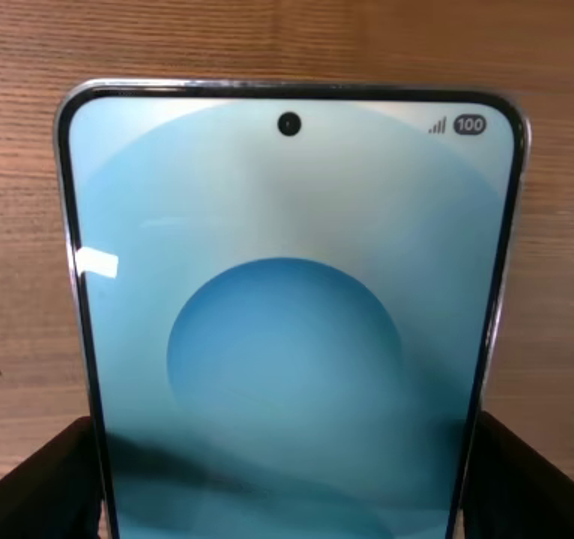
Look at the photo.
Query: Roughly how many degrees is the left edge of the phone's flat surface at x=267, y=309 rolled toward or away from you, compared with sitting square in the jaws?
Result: 0°
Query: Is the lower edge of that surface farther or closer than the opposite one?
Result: farther
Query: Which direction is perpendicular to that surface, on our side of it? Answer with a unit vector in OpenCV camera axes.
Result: x=0.00, y=0.30, z=-0.95
